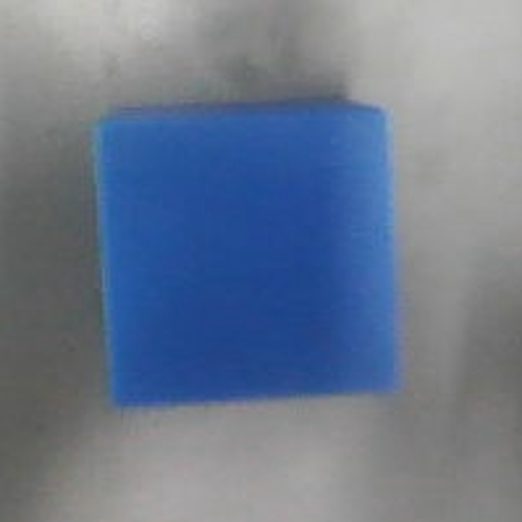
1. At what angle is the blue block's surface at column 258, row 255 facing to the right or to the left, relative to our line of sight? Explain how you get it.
Normal (right, down, forward): [0.08, 0.13, -0.99]
Result: 5 degrees right.
